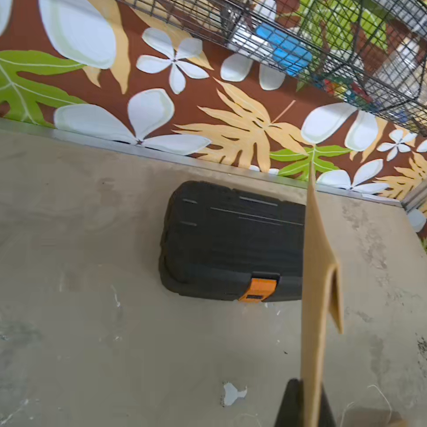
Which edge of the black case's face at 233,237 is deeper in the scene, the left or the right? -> the right edge
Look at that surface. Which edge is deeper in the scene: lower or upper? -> the upper edge
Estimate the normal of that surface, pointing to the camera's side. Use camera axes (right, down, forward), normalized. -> (0.32, -0.53, -0.78)
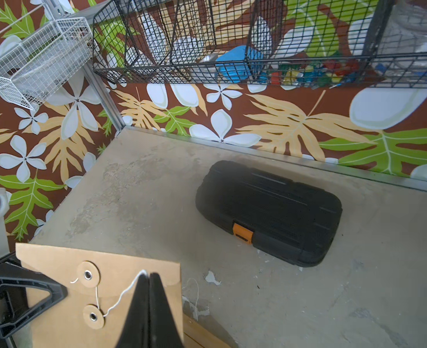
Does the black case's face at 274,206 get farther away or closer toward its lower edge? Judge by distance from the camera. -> closer
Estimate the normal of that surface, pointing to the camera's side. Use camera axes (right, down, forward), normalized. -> (-0.12, -0.59, -0.80)
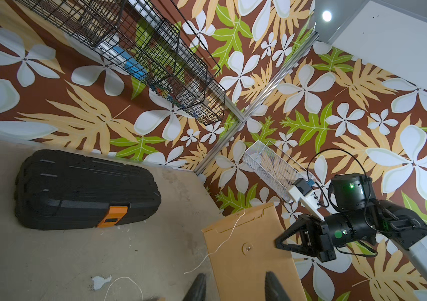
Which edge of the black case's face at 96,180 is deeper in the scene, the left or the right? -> the right edge
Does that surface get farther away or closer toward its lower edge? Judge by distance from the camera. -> closer
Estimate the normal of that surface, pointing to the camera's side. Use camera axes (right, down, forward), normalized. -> (0.67, -0.71, -0.23)
